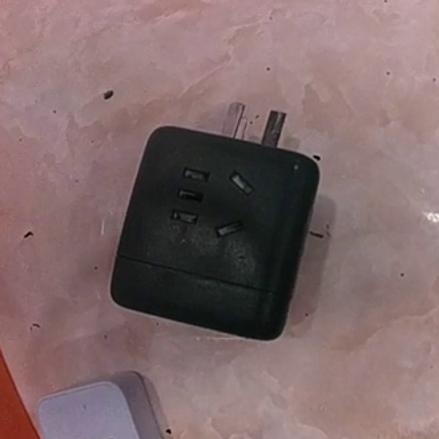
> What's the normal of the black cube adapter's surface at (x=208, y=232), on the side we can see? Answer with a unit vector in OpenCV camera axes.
x=-0.17, y=-0.14, z=-0.97
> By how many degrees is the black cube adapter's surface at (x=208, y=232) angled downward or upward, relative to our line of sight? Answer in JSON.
{"direction": "up", "degrees": 7}
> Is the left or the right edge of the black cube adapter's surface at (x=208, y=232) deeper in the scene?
Left.
